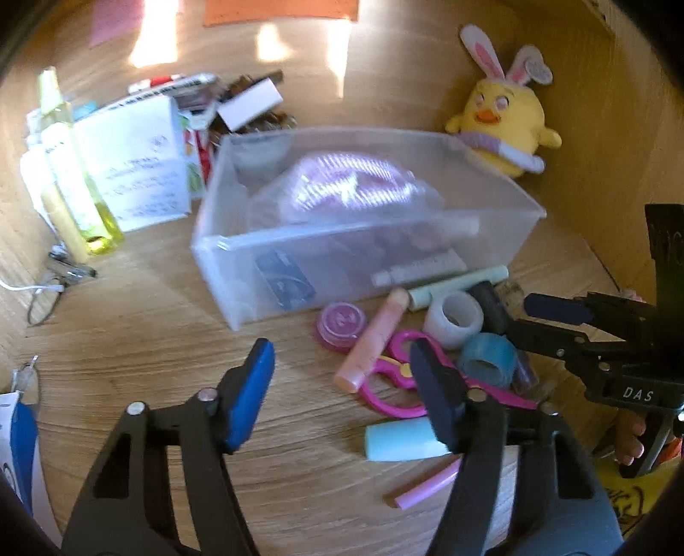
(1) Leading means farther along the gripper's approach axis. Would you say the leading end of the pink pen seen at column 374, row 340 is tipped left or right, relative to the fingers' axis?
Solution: right
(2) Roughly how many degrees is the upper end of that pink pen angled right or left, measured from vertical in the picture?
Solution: 32° right
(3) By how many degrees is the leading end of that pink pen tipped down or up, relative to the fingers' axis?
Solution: 25° up
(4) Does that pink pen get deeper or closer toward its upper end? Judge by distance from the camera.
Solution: deeper
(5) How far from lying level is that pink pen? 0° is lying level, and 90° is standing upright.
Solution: 6°
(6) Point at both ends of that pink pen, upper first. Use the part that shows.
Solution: column 404, row 289 and column 342, row 389
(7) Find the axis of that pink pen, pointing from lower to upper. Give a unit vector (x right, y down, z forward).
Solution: x=0.50, y=-0.55, z=0.66
